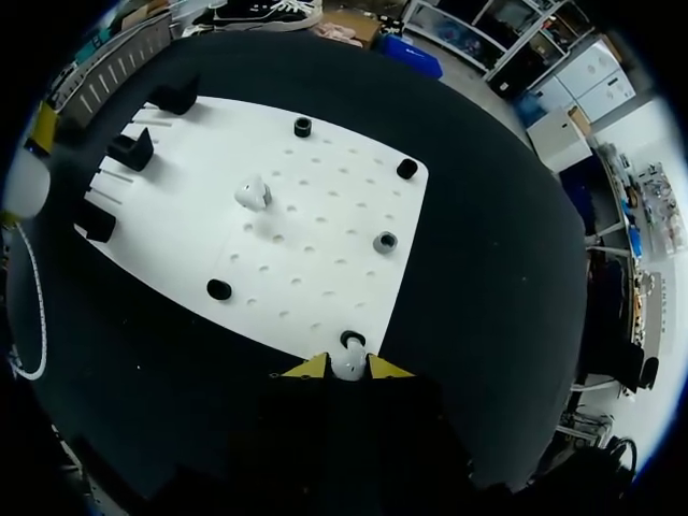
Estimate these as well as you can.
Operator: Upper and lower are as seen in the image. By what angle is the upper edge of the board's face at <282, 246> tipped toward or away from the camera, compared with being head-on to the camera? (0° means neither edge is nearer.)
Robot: 14° away
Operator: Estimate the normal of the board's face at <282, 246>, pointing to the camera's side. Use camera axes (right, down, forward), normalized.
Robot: [0.19, -0.18, -0.97]
